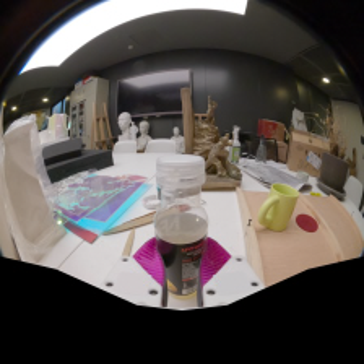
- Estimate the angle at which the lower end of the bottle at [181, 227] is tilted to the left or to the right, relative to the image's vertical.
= 2 degrees to the right
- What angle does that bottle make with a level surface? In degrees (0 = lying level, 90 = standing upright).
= 80 degrees
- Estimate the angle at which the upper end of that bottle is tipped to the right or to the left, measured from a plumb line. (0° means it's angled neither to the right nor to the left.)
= 2 degrees to the left
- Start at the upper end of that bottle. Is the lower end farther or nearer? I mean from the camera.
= farther
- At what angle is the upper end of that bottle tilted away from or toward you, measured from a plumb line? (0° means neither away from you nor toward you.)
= 10 degrees away from me
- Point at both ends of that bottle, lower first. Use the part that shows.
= [184, 298] and [179, 155]
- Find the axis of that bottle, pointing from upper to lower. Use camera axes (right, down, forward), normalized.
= (0.03, 0.98, 0.21)
